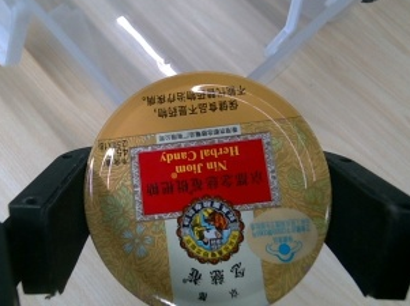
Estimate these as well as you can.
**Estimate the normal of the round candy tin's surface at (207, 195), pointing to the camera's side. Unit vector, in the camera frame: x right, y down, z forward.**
x=0.08, y=-0.09, z=-0.99

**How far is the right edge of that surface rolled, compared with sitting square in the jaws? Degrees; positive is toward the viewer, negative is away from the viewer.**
2

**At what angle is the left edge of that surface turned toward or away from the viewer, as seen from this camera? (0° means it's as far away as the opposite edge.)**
5 deg toward

